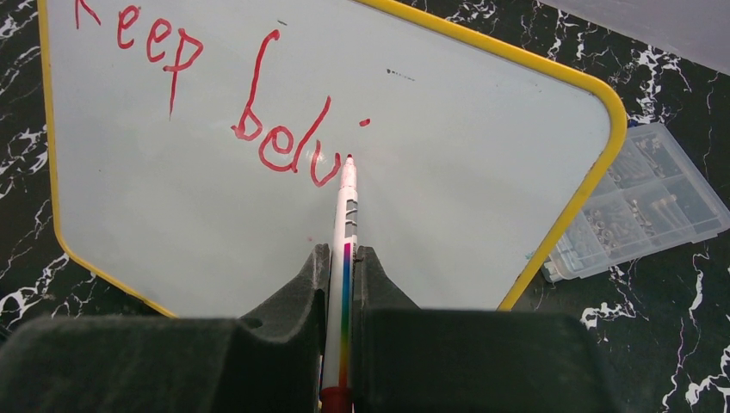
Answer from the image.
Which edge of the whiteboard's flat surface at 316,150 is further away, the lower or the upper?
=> the lower edge
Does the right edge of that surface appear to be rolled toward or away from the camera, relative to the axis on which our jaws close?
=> toward the camera
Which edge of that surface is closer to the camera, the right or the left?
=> the right edge
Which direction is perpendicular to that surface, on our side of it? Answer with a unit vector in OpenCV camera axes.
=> x=-0.33, y=0.33, z=-0.88
